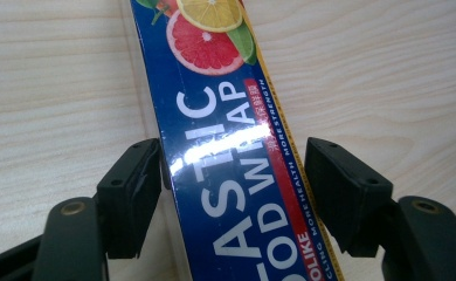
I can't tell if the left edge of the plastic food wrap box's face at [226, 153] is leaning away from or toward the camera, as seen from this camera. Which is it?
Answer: Toward the camera
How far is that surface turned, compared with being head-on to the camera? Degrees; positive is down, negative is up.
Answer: -15
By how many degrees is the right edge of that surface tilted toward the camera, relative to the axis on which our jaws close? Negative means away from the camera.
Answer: -11
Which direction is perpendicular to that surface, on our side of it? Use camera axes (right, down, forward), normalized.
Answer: (0.26, -0.30, -0.92)
